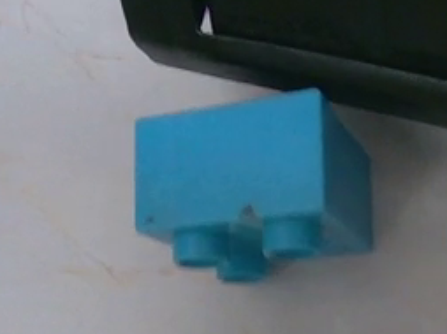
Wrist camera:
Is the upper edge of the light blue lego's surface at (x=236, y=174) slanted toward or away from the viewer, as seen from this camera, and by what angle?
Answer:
Away from the viewer by 18°.
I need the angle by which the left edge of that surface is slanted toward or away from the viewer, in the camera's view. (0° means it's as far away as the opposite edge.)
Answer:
Away from the viewer by 26°.
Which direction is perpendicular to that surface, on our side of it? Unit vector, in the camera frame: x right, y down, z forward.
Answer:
(-0.43, -0.29, -0.85)
